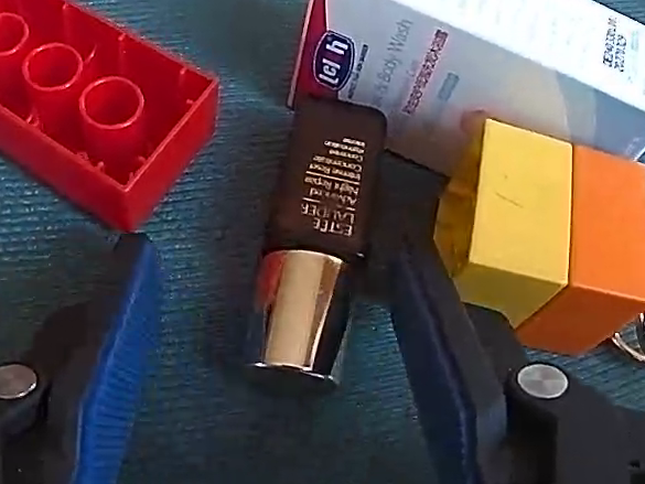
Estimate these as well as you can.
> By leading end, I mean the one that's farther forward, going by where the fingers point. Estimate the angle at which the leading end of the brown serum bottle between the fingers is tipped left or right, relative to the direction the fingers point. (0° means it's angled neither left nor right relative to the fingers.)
Right by 14 degrees.
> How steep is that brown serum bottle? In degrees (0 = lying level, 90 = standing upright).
3 degrees.
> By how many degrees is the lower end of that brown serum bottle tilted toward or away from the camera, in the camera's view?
Toward by 26 degrees.
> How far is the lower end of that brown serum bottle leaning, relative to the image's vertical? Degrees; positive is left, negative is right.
10
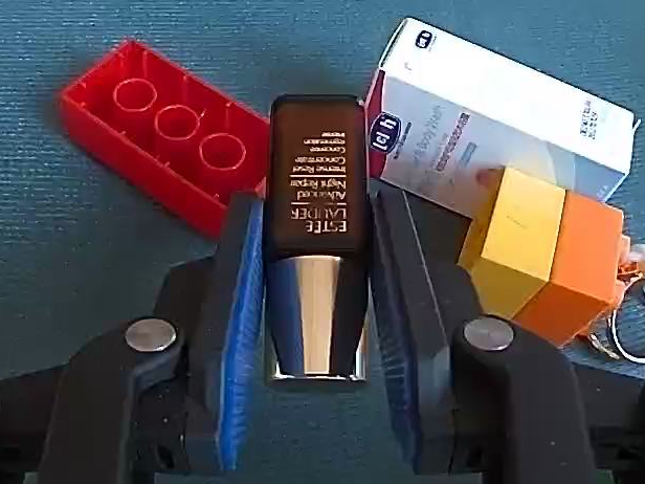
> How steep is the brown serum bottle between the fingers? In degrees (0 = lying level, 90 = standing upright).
13 degrees.
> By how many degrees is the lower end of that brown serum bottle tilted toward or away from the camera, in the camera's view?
Toward by 18 degrees.
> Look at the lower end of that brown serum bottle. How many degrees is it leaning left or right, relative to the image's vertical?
Left by 1 degree.
